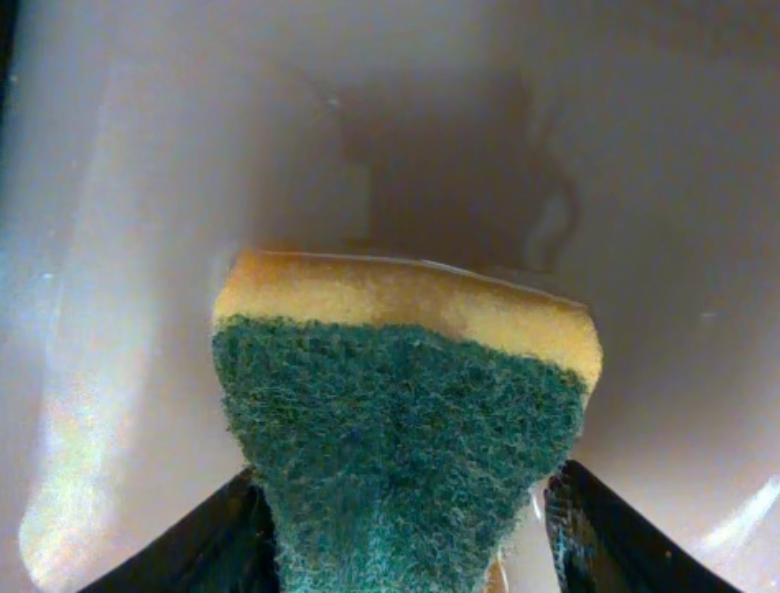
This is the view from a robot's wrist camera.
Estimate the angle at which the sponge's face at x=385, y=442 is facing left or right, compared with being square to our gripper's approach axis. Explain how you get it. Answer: Normal (right, down, forward): [-0.09, 0.40, -0.91]
Fingers: [0.05, -0.44, 0.90]
Result: 2° left.
